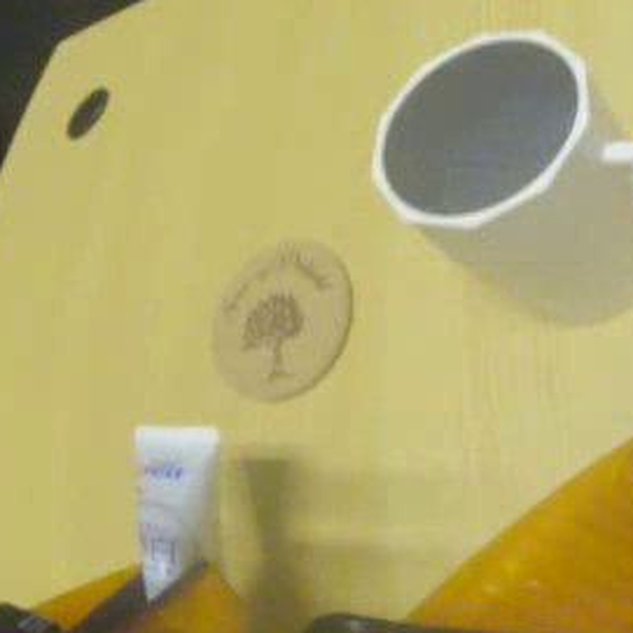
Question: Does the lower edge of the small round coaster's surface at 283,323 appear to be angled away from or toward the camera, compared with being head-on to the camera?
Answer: Toward.

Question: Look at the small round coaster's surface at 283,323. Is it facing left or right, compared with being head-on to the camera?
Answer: Left.

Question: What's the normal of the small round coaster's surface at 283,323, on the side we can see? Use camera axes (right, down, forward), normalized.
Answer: x=-0.59, y=-0.33, z=-0.73

